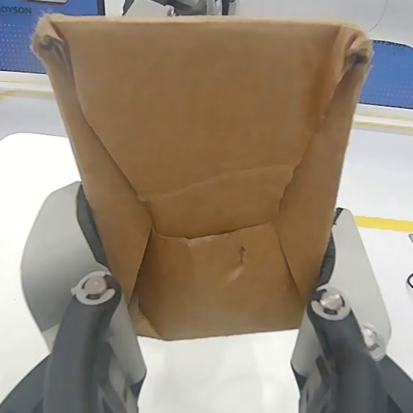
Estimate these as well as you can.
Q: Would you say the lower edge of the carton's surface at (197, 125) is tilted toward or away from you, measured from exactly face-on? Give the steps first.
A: Normal (right, down, forward): [0.05, 0.51, -0.86]
Result: away
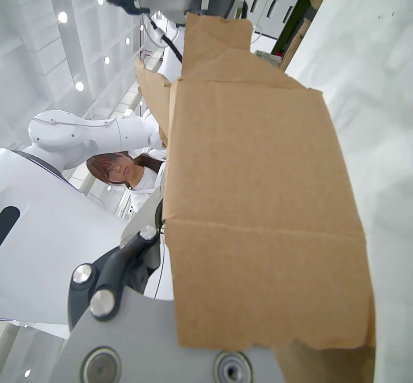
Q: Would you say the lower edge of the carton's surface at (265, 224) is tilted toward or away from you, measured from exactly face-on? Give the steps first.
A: Normal (right, down, forward): [0.16, -0.37, -0.91]
Result: toward
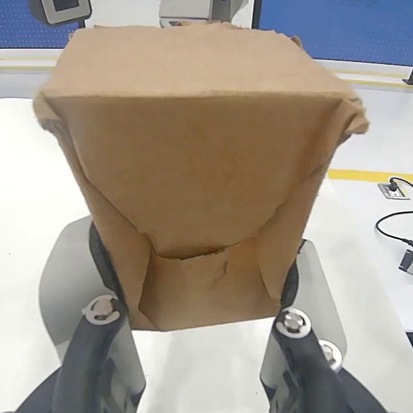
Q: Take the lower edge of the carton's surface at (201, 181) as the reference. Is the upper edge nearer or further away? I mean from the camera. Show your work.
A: Normal (right, down, forward): [0.12, 0.65, -0.75]
Result: nearer
